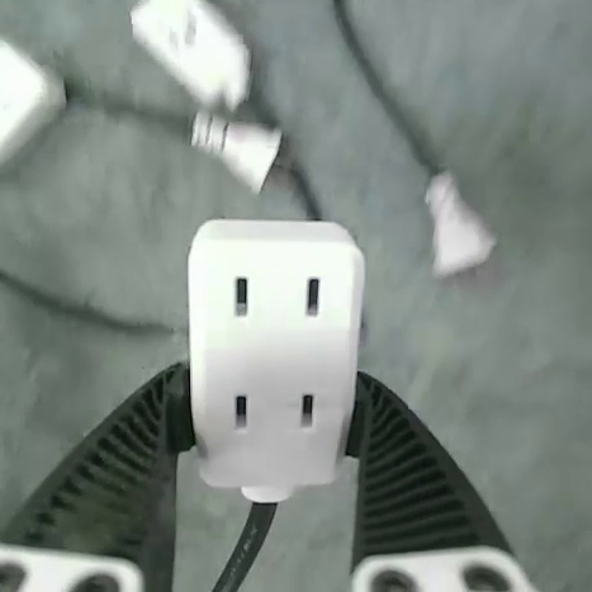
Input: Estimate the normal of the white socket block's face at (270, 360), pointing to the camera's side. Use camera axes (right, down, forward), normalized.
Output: (0.06, 0.40, -0.91)
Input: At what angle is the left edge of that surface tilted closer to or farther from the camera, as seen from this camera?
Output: 1 degree closer
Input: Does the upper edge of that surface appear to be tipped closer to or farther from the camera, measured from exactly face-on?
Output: Closer
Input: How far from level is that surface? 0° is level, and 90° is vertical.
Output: 19 degrees
